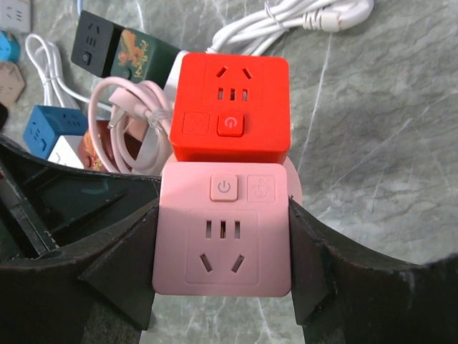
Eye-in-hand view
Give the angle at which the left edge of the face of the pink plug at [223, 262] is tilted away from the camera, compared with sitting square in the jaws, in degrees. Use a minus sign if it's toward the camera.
-1
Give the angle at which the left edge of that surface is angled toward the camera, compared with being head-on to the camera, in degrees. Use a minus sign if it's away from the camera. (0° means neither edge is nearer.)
-2
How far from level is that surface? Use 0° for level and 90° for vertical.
34 degrees
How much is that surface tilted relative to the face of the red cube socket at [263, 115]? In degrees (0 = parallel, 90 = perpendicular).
3 degrees
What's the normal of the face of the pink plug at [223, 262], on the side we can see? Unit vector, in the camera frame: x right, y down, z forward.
x=-0.02, y=-0.26, z=-0.97
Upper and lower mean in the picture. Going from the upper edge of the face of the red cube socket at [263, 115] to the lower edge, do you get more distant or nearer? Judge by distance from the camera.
nearer
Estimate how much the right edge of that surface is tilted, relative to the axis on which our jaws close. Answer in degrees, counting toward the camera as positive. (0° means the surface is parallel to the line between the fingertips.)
0
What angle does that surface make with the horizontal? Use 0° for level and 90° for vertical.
35 degrees
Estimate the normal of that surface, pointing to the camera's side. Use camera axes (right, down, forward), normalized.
x=-0.02, y=-0.31, z=-0.95
